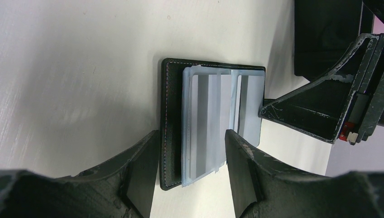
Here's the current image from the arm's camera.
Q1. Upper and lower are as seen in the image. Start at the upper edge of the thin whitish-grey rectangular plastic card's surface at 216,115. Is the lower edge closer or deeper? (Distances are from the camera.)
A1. deeper

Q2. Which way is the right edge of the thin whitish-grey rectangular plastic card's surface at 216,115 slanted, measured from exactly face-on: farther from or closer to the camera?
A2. farther from the camera

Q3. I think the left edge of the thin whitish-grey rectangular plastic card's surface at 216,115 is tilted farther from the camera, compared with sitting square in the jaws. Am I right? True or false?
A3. false

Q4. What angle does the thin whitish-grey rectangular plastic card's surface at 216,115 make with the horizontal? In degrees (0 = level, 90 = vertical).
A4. 2 deg

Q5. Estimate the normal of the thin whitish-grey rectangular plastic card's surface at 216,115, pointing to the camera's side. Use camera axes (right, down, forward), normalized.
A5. x=0.70, y=0.12, z=-0.71

